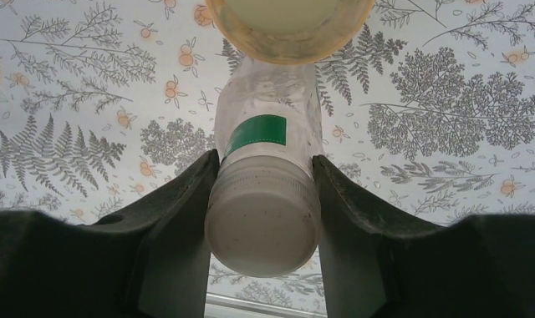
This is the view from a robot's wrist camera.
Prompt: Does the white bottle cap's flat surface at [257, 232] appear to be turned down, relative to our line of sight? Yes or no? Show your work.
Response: Normal (right, down, forward): (-0.03, 0.44, -0.90)
Result: yes

